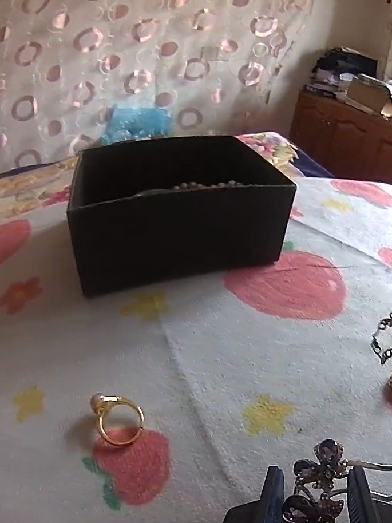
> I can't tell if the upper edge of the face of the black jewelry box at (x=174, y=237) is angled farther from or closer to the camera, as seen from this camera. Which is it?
closer to the camera
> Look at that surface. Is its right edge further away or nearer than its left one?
further away
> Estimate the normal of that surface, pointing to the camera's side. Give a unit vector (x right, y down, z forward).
(0.26, 0.54, -0.80)
